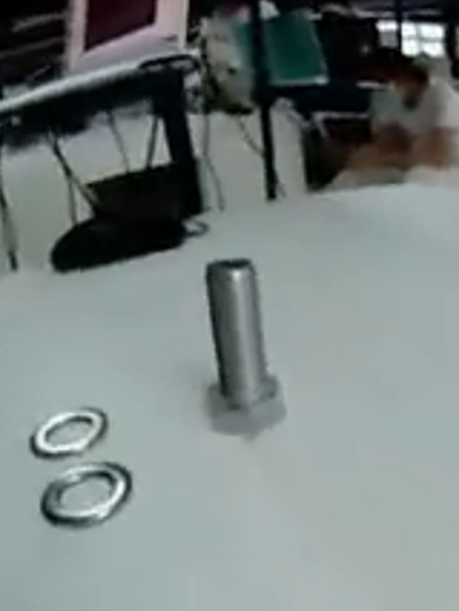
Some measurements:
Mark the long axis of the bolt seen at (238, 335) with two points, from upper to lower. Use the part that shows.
(228, 258) and (249, 411)

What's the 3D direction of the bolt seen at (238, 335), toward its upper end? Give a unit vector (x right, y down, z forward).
x=-0.13, y=-0.94, z=-0.33

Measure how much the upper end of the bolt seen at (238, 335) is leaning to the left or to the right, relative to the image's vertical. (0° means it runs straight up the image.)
to the left by 8°

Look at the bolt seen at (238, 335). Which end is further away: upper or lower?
the lower end

